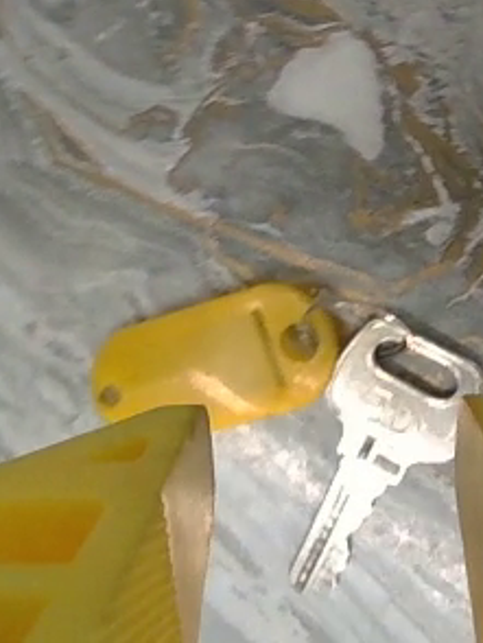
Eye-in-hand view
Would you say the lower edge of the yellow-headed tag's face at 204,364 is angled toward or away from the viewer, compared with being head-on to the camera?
away

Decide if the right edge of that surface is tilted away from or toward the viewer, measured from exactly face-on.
toward

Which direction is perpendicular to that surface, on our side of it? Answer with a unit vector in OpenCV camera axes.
x=-0.40, y=0.21, z=-0.89

